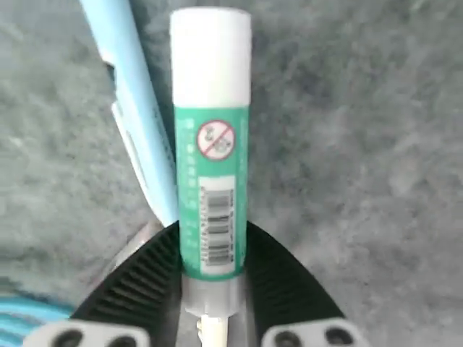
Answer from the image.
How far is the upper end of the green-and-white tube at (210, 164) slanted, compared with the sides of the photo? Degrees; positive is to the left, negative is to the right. 1
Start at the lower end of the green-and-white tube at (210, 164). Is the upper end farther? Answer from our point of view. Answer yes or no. No
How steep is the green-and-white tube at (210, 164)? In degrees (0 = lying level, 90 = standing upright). 11 deg
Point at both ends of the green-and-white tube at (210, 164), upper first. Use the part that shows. (207, 7) and (213, 317)
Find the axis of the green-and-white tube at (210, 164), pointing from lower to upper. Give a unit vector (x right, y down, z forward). [0.01, -0.94, -0.35]
